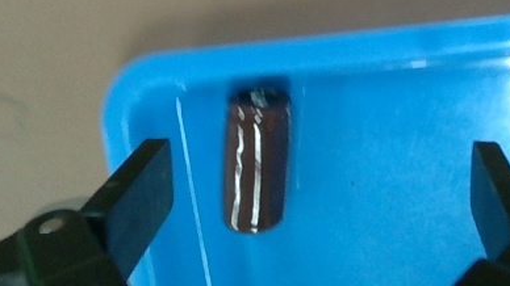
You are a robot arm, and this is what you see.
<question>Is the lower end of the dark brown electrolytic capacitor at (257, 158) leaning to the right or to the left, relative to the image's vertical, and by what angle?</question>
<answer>3° to the left</answer>
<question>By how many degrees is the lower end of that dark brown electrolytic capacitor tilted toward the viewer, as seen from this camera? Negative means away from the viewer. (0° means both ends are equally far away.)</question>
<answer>-23</answer>
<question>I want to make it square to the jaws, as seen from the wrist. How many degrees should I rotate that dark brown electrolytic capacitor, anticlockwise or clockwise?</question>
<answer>turn it 5° anticlockwise</answer>
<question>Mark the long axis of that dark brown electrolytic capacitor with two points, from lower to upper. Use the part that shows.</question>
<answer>(253, 232) and (261, 89)</answer>
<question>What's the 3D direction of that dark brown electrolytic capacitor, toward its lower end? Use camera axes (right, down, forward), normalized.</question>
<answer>[-0.03, 0.93, 0.35]</answer>
